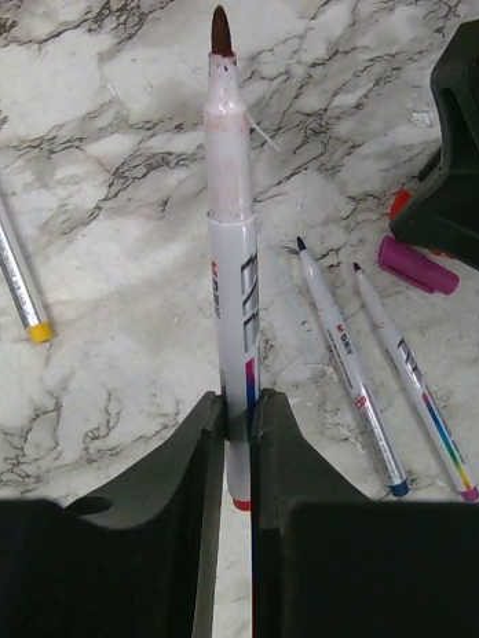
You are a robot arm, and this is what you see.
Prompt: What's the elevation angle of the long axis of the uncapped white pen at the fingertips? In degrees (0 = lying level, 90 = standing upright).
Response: 32°.

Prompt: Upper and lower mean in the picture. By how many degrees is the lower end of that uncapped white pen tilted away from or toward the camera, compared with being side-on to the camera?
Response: 35° away from the camera.

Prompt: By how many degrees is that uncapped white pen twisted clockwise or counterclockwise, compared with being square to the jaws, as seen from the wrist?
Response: 0°.

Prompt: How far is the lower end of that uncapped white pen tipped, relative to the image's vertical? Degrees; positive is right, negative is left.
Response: 2

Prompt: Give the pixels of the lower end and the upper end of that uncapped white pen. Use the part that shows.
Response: [241, 511] and [224, 6]

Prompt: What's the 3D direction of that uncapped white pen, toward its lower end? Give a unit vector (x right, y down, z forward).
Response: x=0.02, y=0.83, z=0.55

